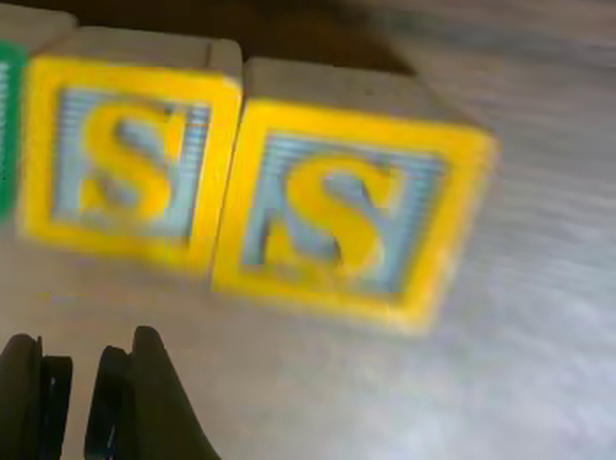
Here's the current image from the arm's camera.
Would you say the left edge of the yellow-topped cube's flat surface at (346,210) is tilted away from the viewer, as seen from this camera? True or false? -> False
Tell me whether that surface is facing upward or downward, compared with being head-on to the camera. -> Down
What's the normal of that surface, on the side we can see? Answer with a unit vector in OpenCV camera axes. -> x=0.09, y=0.46, z=-0.88
